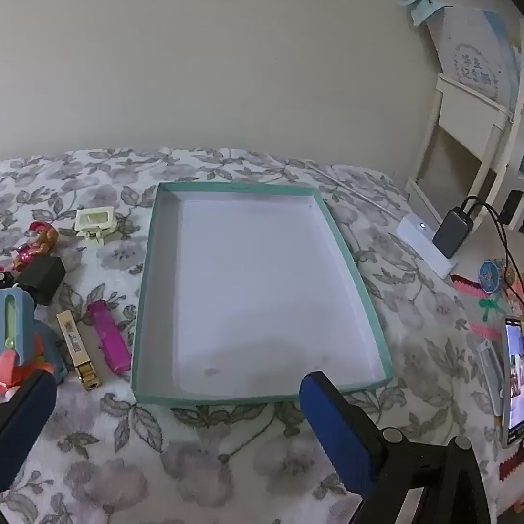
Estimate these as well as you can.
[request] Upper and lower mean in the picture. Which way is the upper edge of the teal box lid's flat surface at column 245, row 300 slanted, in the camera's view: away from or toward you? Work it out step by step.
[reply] Normal (right, down, forward): [0.17, -0.69, -0.70]
Result: away from me
